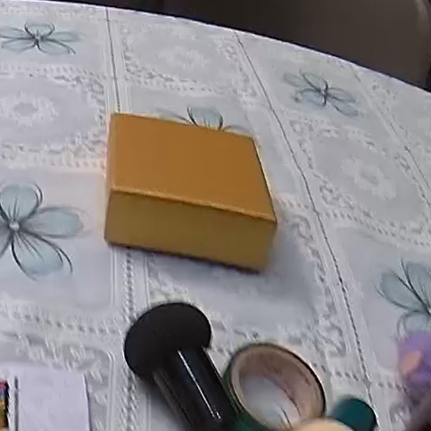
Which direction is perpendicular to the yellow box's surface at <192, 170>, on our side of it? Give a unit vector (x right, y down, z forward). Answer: [0.24, -0.79, -0.57]
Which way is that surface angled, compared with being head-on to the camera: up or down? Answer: up
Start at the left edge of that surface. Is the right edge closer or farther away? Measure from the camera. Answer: farther away
